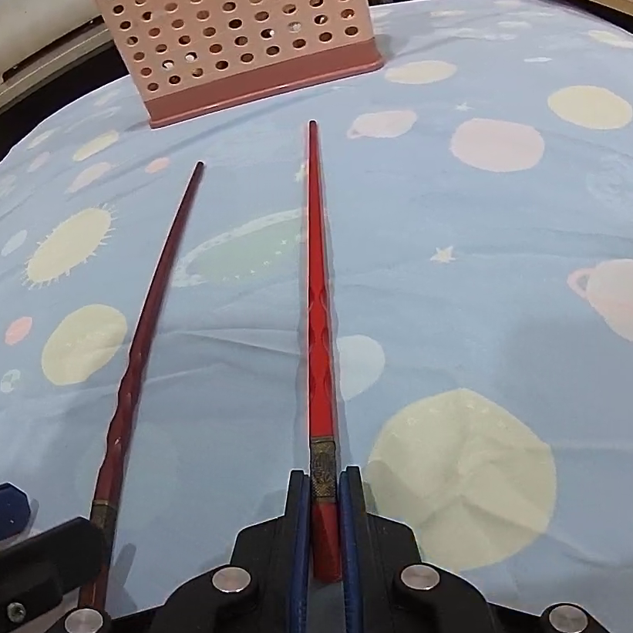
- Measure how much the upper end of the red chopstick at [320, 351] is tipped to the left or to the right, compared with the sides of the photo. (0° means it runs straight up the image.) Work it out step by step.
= Ends: upper [313, 121]; lower [328, 581]
Result: left by 2°
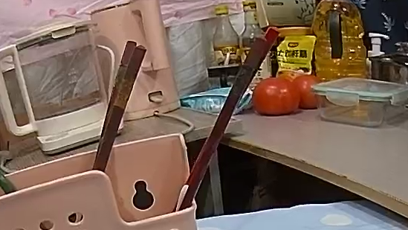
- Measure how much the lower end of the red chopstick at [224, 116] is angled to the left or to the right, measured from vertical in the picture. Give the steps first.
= Ends: lower [180, 210]; upper [271, 26]
Result: left by 26°
